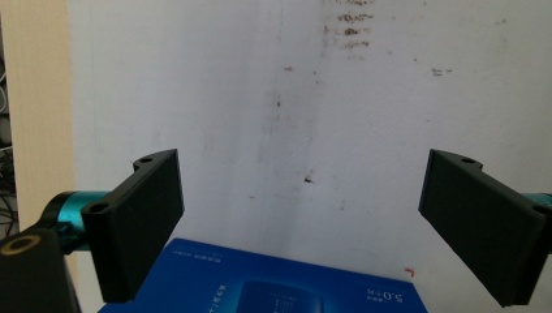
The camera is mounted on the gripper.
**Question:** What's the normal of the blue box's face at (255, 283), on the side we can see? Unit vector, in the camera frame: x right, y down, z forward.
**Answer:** [0.12, -0.97, -0.23]

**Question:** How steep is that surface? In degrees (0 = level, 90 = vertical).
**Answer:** 89°.

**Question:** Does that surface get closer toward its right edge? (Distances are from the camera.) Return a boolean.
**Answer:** False

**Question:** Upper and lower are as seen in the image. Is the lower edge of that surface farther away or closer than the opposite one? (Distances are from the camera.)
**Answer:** Closer.

